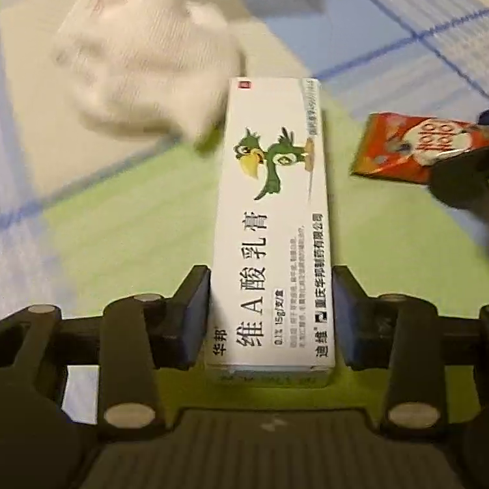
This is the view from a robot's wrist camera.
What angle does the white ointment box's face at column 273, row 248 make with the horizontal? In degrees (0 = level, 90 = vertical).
0°
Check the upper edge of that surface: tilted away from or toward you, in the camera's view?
Away
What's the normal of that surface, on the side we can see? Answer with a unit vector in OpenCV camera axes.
[-0.02, -0.46, -0.89]
